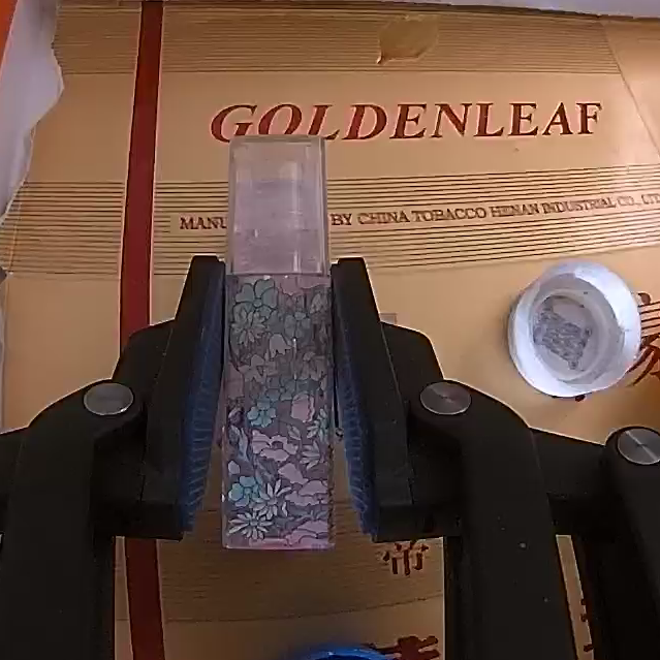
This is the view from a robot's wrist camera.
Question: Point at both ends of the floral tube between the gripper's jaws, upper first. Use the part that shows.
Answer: (281, 136) and (274, 551)

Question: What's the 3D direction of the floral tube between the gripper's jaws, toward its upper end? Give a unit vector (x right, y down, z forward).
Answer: [-0.01, -0.98, 0.20]

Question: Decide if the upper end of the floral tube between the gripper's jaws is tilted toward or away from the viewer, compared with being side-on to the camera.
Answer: away

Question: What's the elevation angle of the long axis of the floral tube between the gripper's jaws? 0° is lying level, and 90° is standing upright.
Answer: 5 deg

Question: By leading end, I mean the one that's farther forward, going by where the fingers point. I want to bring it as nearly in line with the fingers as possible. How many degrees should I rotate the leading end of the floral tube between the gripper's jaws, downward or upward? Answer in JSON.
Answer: {"turn": "down", "degrees": 44}

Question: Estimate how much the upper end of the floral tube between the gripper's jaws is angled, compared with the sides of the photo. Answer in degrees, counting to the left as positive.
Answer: -1

